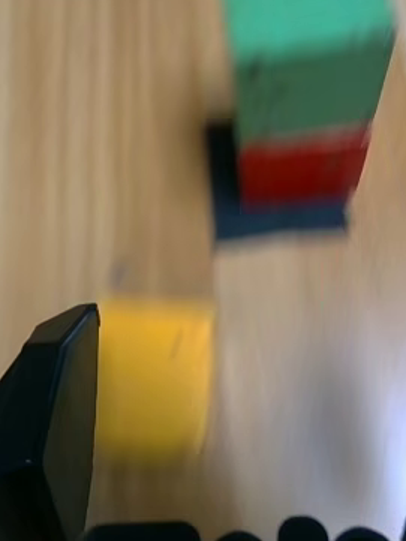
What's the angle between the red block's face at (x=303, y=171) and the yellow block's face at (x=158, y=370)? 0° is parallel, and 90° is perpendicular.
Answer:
89°.
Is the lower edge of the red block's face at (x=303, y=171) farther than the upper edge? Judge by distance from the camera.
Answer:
Yes.
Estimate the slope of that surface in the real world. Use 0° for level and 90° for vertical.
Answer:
88°.
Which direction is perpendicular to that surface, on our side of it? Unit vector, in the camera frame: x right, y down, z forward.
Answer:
x=0.03, y=0.93, z=-0.37
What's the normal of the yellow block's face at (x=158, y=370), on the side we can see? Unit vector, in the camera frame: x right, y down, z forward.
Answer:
x=-0.06, y=-0.36, z=-0.93
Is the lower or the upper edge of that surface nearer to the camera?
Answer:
The lower edge.
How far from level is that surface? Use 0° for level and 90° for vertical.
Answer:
1°.
